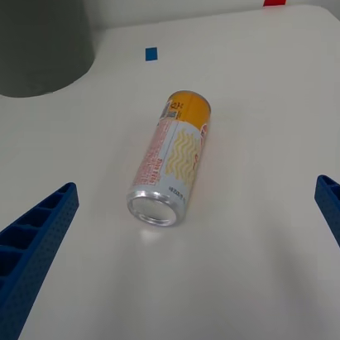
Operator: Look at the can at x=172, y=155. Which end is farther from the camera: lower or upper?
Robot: upper
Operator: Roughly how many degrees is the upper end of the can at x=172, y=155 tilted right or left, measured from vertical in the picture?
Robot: 17 deg right
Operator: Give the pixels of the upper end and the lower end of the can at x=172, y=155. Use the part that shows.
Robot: x=191, y=91 and x=152, y=223
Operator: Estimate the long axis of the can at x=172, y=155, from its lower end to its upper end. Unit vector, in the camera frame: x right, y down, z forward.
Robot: [0.24, -0.81, 0.53]
